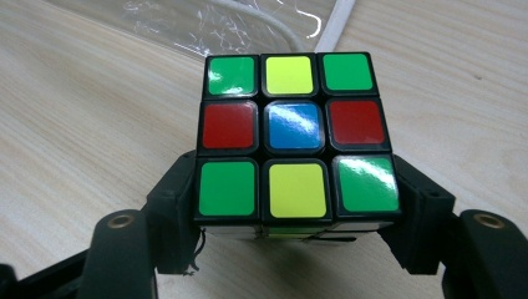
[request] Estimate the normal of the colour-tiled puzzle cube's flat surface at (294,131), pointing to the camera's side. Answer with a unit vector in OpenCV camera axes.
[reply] x=-0.03, y=-0.35, z=-0.94
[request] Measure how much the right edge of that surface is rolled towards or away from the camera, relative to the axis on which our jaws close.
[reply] 2 degrees towards.
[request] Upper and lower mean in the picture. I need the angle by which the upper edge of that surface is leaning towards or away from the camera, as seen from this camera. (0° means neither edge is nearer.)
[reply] 24 degrees away.
